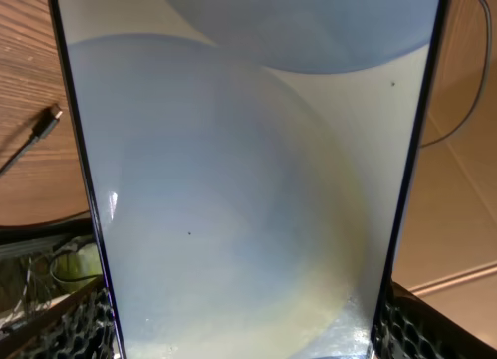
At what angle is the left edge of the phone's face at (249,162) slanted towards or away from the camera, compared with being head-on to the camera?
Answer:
2 deg away
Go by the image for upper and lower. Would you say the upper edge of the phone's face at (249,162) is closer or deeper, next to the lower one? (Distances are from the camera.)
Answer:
closer
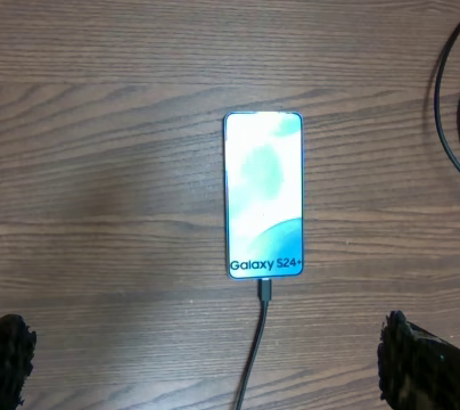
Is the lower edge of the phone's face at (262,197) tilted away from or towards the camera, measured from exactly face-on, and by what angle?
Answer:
3 deg away
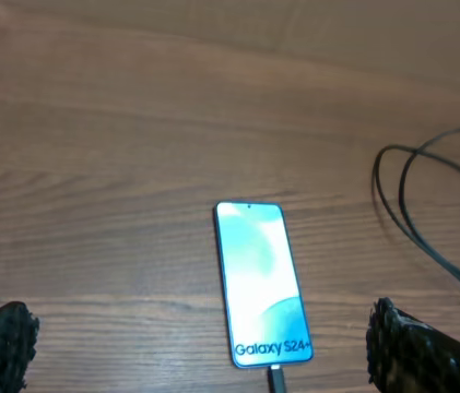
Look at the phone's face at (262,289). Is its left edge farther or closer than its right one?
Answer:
closer
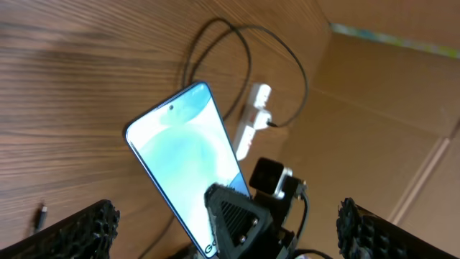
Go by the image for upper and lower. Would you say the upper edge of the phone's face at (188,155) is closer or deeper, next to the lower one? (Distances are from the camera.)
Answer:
closer
